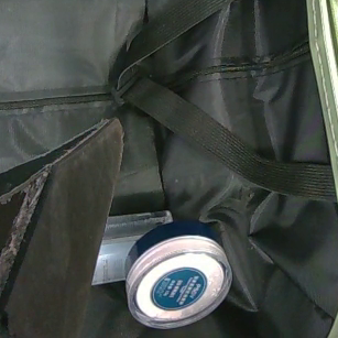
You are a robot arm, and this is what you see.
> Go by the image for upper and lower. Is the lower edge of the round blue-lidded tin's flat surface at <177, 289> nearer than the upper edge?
No.
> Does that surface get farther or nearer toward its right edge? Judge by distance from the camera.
Farther.
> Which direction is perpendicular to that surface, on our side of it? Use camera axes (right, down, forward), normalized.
[0.19, 0.53, -0.82]
